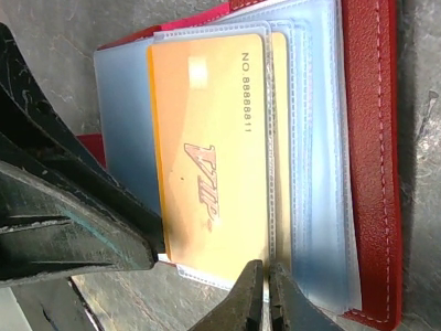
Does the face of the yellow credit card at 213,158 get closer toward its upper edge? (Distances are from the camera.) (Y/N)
Y
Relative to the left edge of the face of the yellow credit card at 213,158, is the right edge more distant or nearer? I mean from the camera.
nearer
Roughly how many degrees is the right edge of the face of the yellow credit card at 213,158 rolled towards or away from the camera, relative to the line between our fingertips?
37 degrees towards
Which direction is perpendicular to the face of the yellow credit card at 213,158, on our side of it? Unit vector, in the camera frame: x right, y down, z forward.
[-0.68, 0.17, -0.71]
